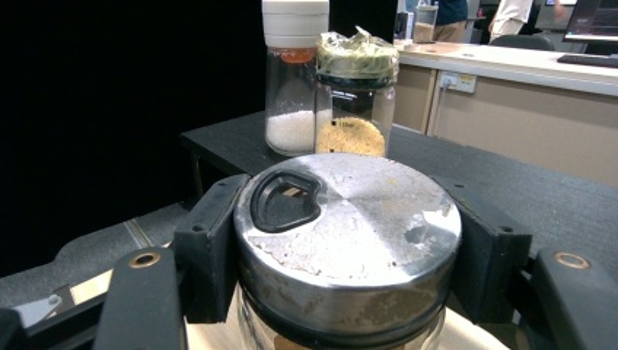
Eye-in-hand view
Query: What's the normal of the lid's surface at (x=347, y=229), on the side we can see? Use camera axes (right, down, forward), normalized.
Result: (0.00, -0.81, -0.59)
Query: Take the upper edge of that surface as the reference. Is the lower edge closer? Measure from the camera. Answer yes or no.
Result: Yes.
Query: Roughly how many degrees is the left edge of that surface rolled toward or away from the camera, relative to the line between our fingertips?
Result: 0°.
